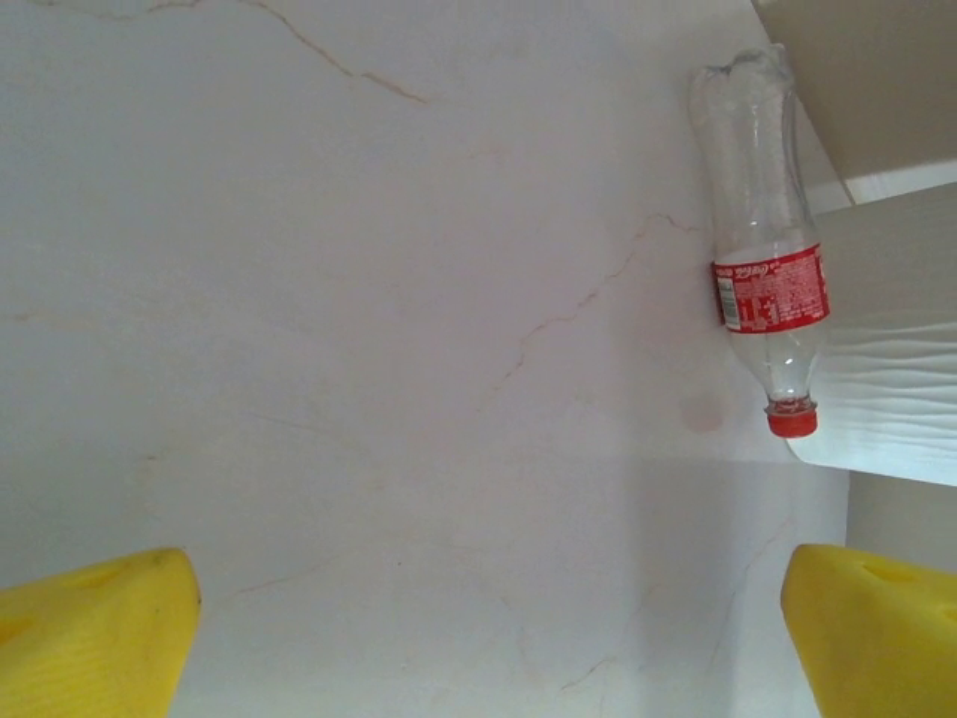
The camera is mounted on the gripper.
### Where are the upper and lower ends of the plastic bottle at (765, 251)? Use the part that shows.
(736, 54) and (791, 438)

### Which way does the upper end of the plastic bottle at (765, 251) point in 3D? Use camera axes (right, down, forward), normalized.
x=-0.22, y=-0.96, z=-0.17

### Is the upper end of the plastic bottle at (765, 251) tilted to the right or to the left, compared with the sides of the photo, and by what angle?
Left by 8 degrees

